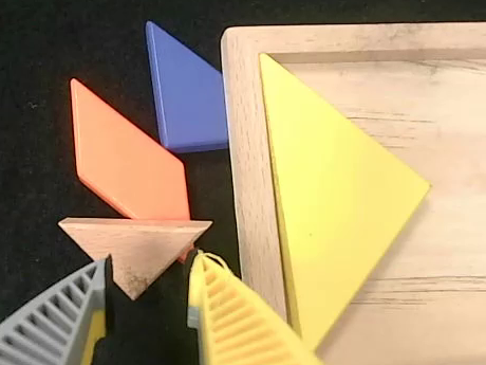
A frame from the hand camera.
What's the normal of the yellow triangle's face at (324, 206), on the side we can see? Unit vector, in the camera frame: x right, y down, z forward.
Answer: (0.17, -0.26, -0.95)
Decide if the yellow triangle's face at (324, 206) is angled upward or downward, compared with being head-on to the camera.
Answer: upward
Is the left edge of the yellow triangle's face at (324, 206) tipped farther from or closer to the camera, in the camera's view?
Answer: closer to the camera
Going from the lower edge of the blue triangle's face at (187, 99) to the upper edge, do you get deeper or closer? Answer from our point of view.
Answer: deeper
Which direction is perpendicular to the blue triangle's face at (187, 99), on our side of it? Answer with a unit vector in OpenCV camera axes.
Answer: (0.22, -0.26, -0.94)
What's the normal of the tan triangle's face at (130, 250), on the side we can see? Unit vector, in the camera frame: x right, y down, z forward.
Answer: (-0.07, 0.11, -0.99)
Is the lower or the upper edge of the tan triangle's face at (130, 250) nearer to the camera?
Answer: the upper edge
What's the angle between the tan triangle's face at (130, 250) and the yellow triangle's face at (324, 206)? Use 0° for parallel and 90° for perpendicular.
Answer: 26°
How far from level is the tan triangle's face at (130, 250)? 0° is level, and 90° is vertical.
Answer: 27°
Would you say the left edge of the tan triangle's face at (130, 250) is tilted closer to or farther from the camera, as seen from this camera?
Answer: farther from the camera
